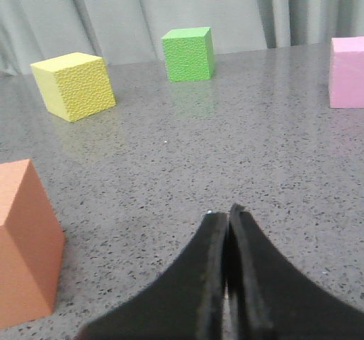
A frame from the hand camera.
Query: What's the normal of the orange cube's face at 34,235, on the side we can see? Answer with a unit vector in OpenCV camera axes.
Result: x=0.97, y=-0.23, z=0.06
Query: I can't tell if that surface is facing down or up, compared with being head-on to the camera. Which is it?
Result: Up
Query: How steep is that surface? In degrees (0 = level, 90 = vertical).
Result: 89°
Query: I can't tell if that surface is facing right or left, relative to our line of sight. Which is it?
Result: Right
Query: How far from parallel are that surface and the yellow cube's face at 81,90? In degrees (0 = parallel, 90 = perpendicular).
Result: 59°
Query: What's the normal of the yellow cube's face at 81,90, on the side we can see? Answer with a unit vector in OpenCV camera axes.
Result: x=0.65, y=0.30, z=-0.70
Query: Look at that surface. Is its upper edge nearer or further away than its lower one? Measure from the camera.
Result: Nearer
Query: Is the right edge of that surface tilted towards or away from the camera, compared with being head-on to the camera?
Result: Away from the camera
